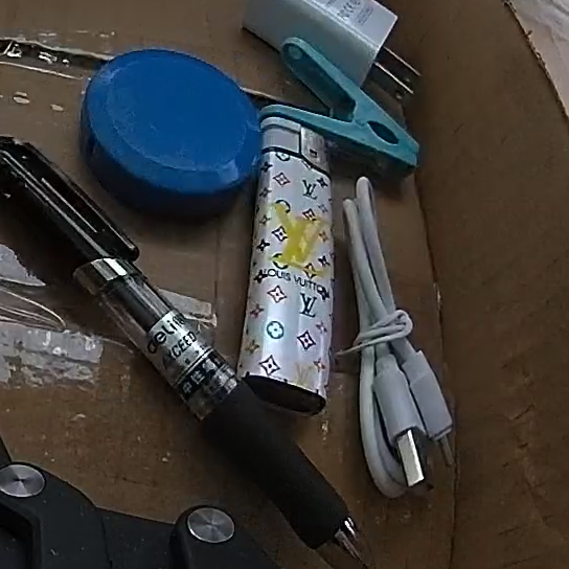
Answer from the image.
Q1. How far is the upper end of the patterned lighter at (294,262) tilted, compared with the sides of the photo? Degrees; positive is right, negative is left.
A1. 3

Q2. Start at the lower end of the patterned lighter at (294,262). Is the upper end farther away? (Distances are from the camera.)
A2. yes

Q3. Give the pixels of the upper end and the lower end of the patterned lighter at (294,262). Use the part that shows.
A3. (293,112) and (278,412)

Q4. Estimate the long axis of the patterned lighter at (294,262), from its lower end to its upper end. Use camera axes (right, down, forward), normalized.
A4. x=0.05, y=-0.80, z=0.60

